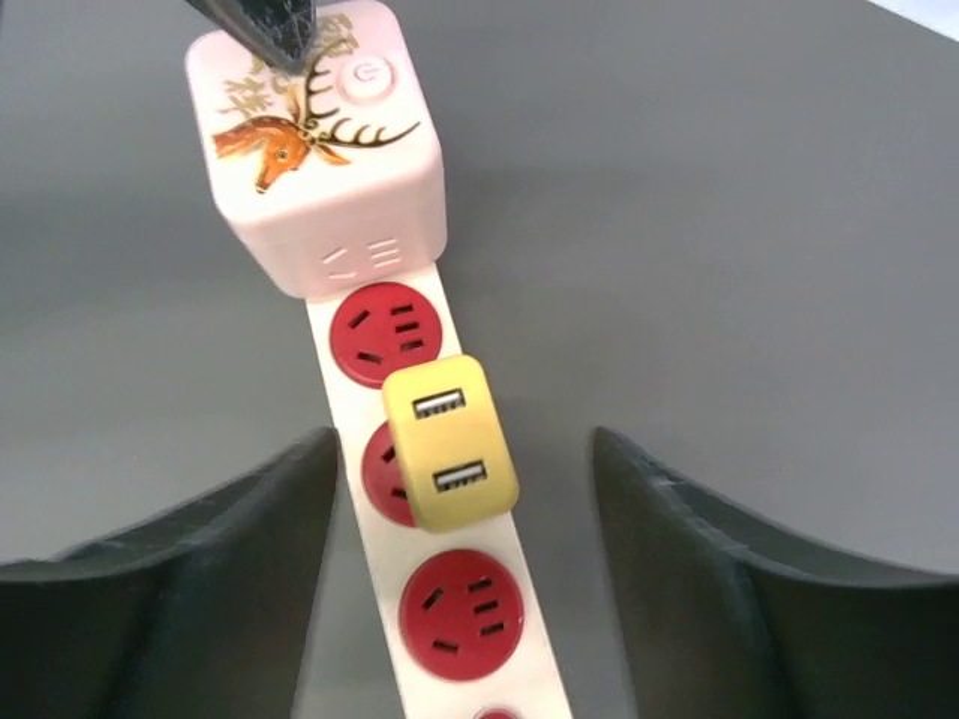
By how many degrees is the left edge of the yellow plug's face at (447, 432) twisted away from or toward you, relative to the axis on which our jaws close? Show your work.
Normal (right, down, forward): [0.04, -0.24, -0.97]
Line between the fingertips: [1.00, 0.01, 0.01]
Result: Toward me by 1 degree.

